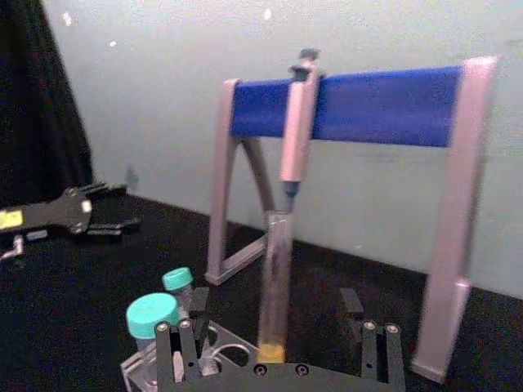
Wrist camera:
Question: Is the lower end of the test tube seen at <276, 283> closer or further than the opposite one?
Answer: further

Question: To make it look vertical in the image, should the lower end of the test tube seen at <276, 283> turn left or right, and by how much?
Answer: turn it 4° right

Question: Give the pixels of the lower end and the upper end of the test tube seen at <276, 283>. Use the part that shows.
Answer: <270, 363> and <281, 211>

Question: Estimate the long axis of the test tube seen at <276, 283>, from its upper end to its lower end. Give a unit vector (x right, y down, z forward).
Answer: (-0.06, 0.99, 0.11)

